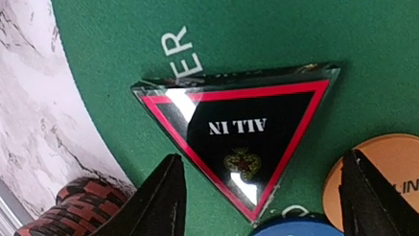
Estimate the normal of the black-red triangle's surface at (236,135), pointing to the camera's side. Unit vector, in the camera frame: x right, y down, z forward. [-0.22, 0.41, -0.88]
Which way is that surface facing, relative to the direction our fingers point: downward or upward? up
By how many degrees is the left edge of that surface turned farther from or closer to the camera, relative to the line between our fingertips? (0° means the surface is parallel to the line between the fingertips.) 4 degrees farther
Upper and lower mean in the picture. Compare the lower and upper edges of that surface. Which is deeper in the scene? lower
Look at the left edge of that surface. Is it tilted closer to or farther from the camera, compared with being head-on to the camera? farther
